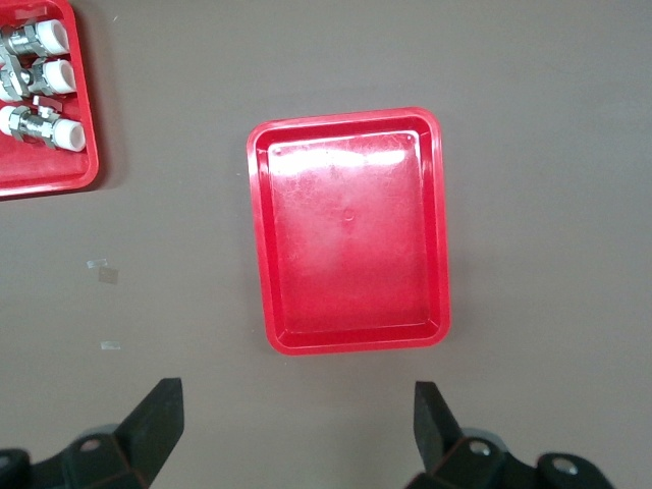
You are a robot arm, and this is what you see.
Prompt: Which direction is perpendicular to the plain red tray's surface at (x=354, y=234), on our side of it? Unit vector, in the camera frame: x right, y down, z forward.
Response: [-0.05, 0.12, -0.99]

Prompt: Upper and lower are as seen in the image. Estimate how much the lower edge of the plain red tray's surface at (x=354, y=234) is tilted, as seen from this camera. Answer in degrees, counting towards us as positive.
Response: -5

